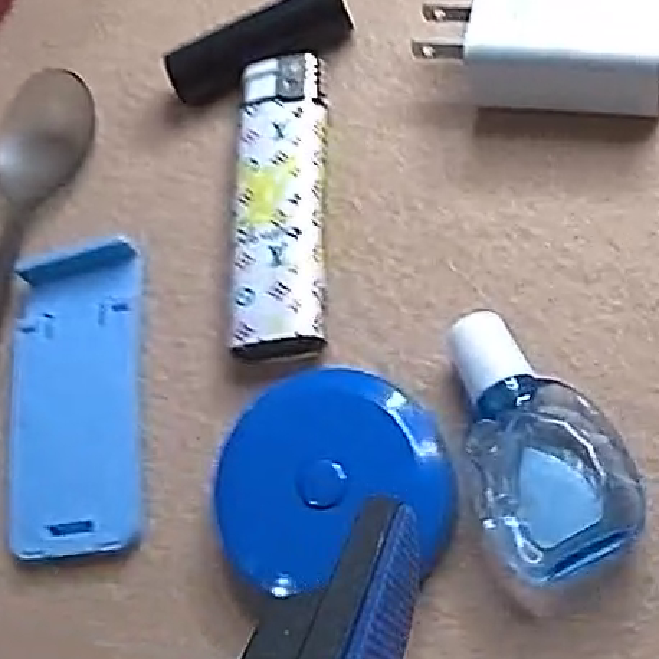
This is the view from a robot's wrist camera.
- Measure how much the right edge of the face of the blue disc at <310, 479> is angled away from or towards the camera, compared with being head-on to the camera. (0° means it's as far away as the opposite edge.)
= Towards by 19°.
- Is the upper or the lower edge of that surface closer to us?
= Lower.
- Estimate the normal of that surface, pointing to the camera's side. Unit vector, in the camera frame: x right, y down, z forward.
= [-0.30, -0.33, -0.90]
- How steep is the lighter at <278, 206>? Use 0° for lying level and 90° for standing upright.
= 0°.
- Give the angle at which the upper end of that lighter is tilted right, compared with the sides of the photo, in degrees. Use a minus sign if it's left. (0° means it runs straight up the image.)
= 1
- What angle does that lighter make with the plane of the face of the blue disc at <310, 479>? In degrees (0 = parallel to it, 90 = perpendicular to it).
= 4°.
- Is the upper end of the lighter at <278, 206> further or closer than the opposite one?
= Further.
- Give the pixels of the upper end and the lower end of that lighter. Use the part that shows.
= <283, 52> and <278, 360>
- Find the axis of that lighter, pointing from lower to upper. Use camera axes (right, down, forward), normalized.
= [-0.04, -0.90, 0.42]
